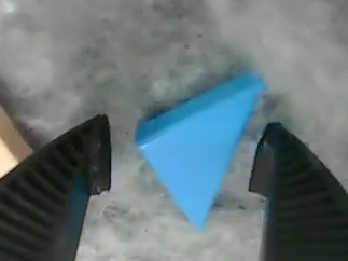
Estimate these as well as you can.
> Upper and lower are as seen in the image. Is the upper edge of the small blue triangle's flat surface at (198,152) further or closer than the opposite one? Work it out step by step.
Normal (right, down, forward): (0.11, 0.56, -0.82)
Result: closer
